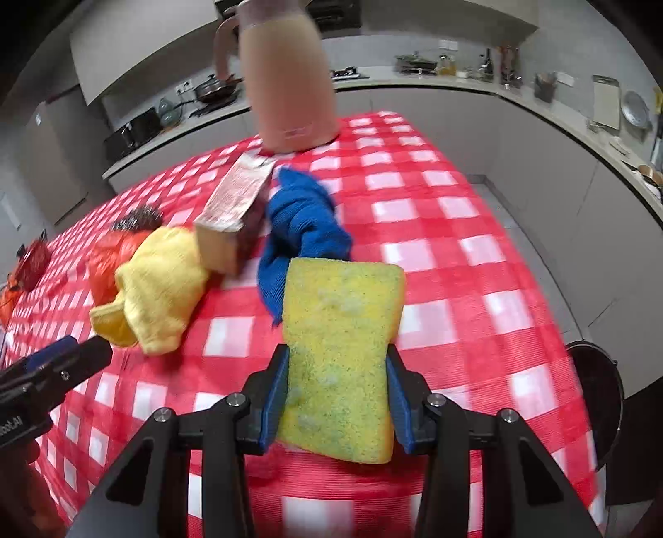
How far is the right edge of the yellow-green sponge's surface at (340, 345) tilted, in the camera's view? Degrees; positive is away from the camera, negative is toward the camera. -10
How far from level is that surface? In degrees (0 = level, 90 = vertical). 9°.
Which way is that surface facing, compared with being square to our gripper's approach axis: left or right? Left.
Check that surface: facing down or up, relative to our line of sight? Up.
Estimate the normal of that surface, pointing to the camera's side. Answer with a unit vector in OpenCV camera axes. [-0.21, -0.52, -0.83]
